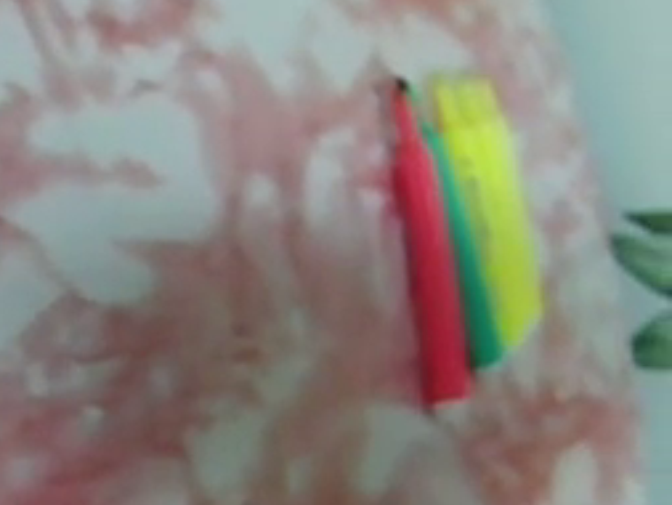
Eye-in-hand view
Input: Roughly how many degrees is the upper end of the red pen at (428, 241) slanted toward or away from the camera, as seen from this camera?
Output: 12 deg away
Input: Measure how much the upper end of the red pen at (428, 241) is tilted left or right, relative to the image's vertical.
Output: 9 deg left
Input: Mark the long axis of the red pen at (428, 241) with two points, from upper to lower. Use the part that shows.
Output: (395, 81) and (448, 403)
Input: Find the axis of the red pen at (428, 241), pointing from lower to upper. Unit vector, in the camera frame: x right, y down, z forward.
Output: [-0.16, -0.97, 0.20]
